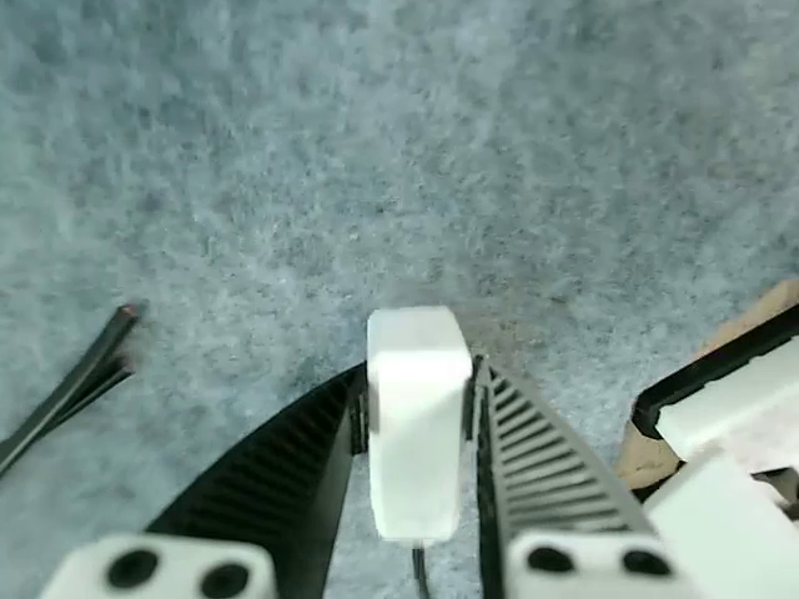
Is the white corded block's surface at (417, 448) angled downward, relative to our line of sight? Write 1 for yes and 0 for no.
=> 1
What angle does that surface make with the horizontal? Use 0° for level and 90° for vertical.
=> 12°.
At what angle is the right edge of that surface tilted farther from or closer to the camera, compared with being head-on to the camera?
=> 1° farther.
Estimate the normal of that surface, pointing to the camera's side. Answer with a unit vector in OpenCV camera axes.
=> [-0.01, 0.44, -0.90]
